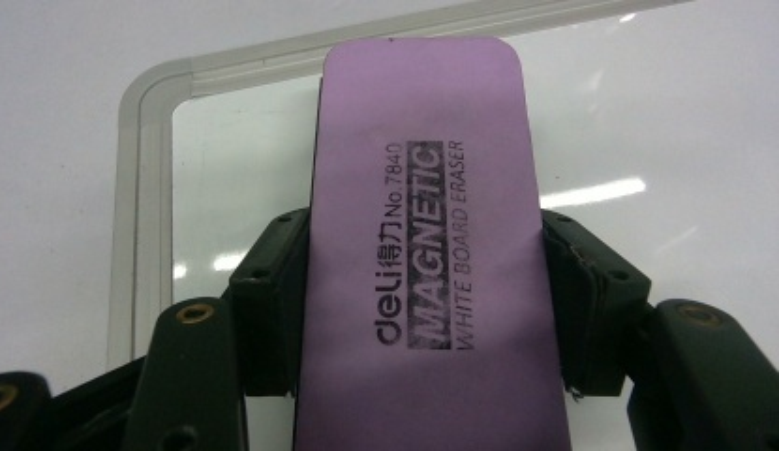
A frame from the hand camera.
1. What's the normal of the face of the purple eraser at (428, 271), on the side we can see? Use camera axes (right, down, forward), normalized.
x=0.00, y=-0.34, z=-0.94
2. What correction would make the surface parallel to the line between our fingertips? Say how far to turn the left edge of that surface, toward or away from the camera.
Turn it 1° toward the camera.
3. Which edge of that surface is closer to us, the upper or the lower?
The lower edge.
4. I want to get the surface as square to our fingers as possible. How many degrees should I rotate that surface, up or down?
Turn it 37° down.
